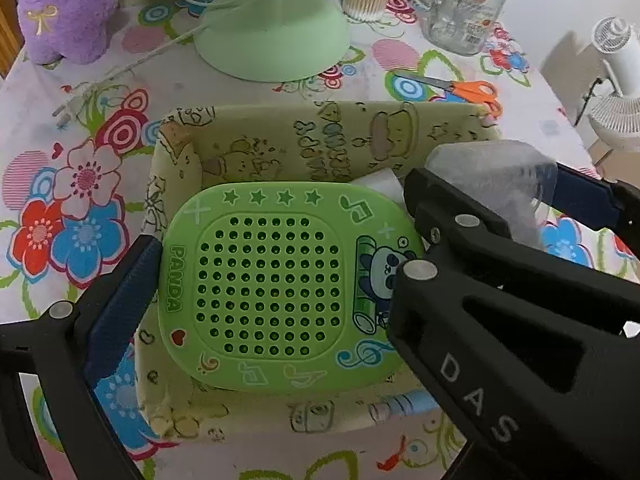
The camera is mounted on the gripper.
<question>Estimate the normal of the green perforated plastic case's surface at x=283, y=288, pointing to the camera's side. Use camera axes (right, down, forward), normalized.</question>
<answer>(0.06, -0.22, -0.97)</answer>
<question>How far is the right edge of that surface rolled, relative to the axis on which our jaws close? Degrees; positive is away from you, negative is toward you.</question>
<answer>-2</answer>
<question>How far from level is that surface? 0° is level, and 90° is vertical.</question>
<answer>7 degrees.</answer>
